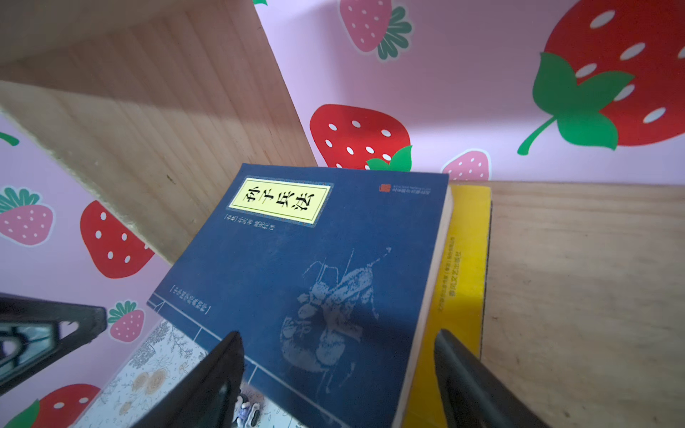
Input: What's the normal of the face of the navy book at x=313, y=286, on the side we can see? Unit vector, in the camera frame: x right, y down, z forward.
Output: (-0.34, -0.59, -0.73)
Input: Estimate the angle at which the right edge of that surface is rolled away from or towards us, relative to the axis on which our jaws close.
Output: 21 degrees towards us
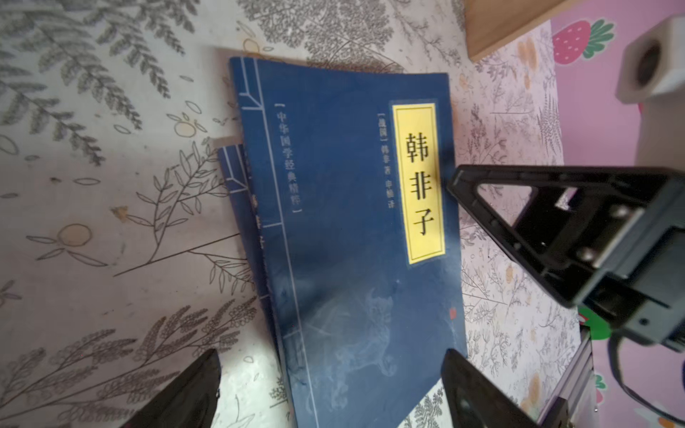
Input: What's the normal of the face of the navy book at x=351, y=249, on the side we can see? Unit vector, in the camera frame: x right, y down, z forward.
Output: (0.52, -0.02, -0.85)
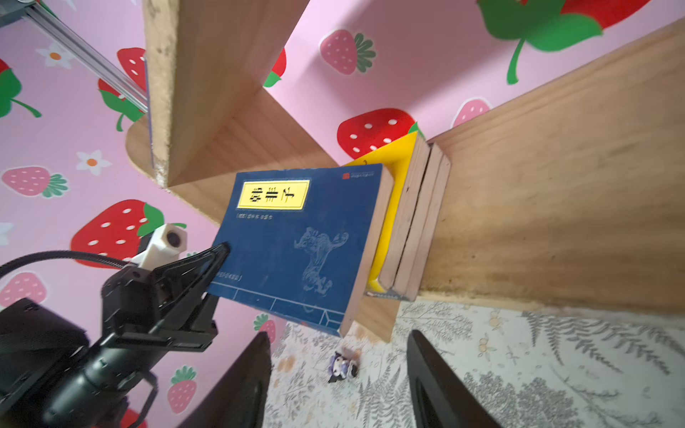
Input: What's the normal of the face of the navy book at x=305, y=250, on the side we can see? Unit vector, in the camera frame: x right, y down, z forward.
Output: (-0.49, -0.46, -0.74)
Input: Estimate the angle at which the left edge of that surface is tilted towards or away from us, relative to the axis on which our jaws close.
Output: 30 degrees away from us
